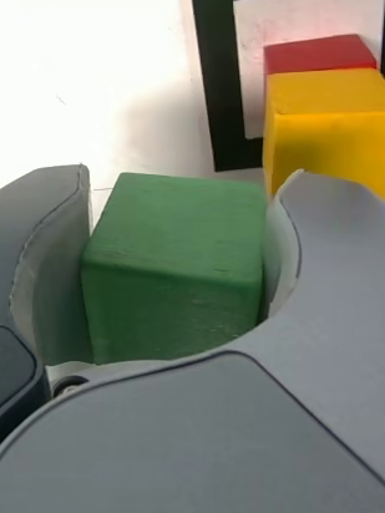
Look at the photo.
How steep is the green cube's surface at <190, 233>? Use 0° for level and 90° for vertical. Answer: 88°
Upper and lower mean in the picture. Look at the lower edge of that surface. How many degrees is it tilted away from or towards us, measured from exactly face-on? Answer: 50° towards us
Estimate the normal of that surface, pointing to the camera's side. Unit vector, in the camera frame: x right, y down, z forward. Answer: [0.05, -0.73, -0.68]
